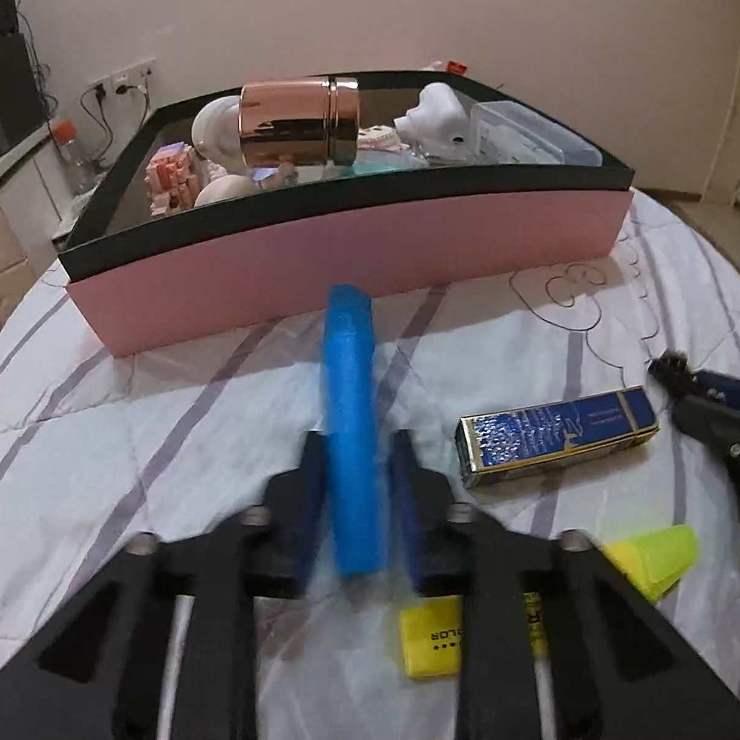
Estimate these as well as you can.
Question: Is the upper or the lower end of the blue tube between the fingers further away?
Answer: Upper

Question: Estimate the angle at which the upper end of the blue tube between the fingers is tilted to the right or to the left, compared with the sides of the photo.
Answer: Left by 3 degrees

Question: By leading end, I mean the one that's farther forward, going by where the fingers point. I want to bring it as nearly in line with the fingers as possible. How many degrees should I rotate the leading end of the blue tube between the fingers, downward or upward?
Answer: Turn it down by 39 degrees

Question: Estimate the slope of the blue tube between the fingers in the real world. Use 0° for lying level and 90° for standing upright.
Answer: 5 degrees

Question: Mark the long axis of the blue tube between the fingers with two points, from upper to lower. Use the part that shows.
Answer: (343,285) and (361,575)

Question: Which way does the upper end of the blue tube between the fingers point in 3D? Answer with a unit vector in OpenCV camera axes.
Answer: x=-0.08, y=-0.85, z=0.52

